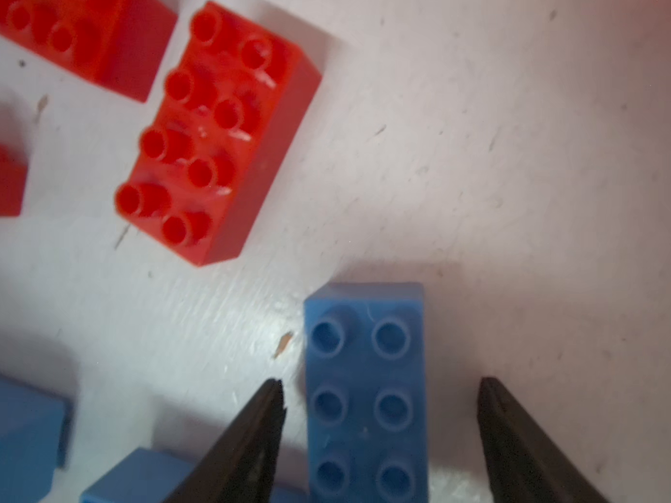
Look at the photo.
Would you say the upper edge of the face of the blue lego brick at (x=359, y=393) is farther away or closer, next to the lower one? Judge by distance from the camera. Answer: closer
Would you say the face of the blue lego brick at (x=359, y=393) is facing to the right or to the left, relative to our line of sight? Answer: left
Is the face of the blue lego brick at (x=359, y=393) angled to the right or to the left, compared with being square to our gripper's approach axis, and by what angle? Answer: left by 11°
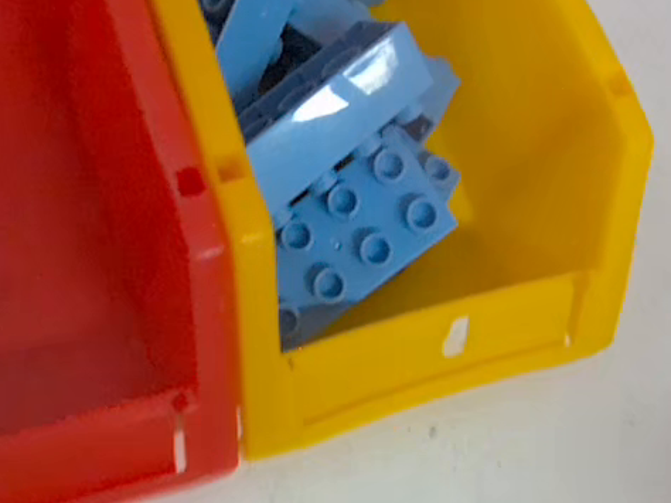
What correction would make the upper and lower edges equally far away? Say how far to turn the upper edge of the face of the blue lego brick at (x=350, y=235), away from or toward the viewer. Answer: turn it toward the viewer by 3°
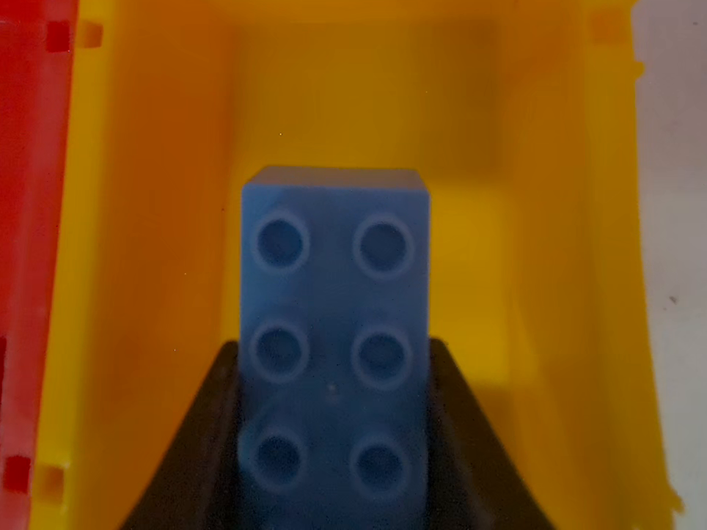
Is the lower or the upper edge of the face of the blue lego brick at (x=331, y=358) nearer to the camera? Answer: upper
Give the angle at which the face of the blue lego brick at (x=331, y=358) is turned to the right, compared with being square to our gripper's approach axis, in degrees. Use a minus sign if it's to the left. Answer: -5
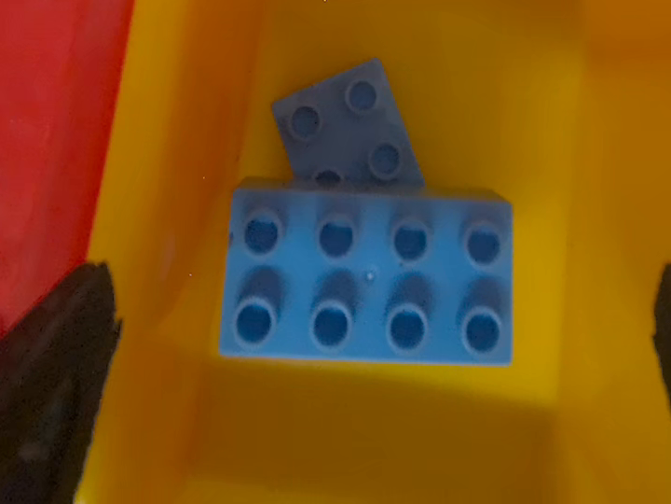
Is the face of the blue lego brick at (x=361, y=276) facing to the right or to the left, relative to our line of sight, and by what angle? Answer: right by 4°
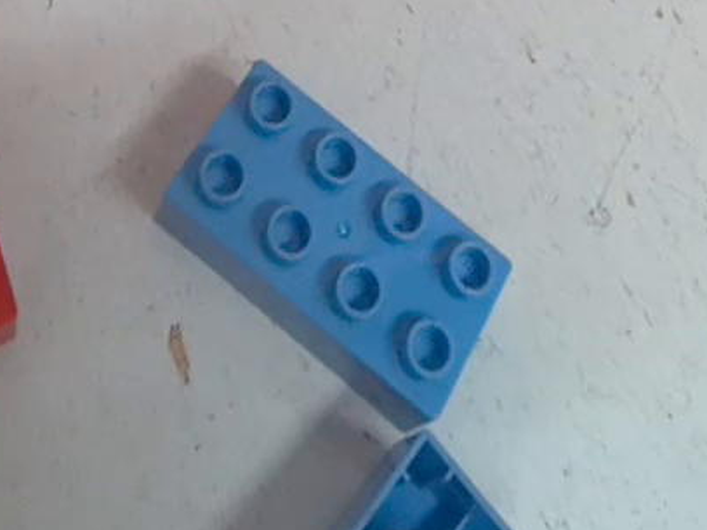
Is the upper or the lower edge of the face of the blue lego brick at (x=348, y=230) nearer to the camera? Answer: lower
